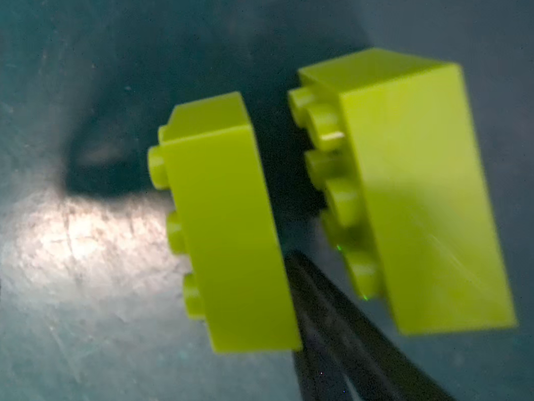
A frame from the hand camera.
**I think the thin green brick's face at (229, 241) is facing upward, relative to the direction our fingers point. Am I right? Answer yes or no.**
Yes

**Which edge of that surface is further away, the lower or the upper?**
The lower edge

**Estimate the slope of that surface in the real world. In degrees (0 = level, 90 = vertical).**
4°

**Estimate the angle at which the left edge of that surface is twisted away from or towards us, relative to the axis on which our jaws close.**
10° away from us

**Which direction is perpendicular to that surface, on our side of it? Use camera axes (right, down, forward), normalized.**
x=0.19, y=0.48, z=-0.86

